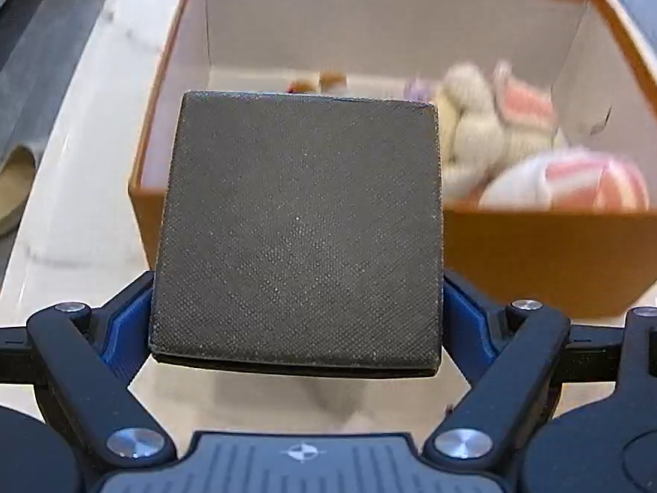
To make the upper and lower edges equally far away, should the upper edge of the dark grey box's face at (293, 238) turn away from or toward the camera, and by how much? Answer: Turn it 14° toward the camera
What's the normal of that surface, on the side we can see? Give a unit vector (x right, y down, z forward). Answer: (0.04, -0.23, -0.97)
